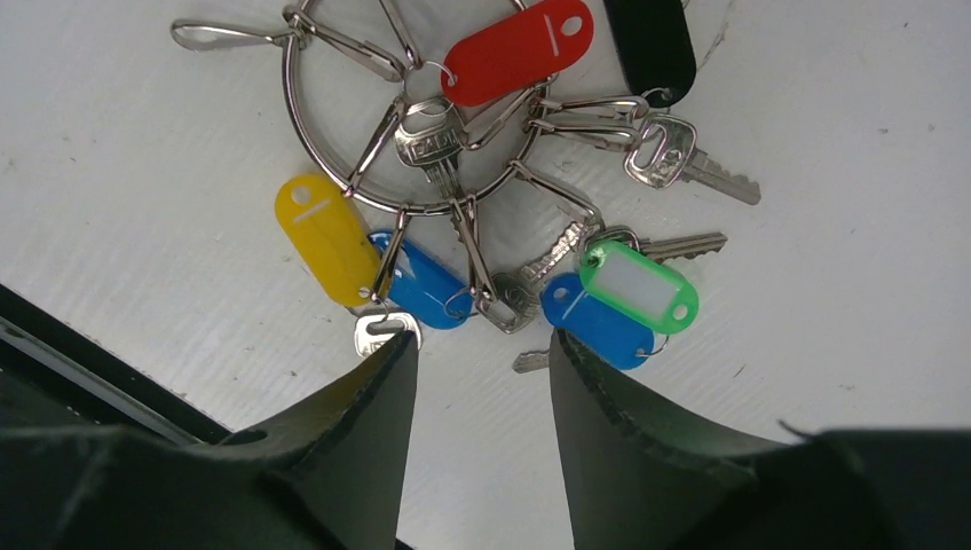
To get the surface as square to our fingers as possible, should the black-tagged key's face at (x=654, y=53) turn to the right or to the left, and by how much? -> turn it 2 deg right
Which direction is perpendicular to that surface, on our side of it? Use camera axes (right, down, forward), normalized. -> [-0.03, 0.37, -0.93]
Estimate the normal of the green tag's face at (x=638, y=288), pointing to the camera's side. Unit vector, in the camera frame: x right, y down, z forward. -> [0.02, 0.27, -0.96]
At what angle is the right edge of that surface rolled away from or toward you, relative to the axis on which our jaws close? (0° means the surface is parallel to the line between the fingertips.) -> 1 deg away
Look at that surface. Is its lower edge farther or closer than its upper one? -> farther
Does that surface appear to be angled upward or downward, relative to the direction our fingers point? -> up
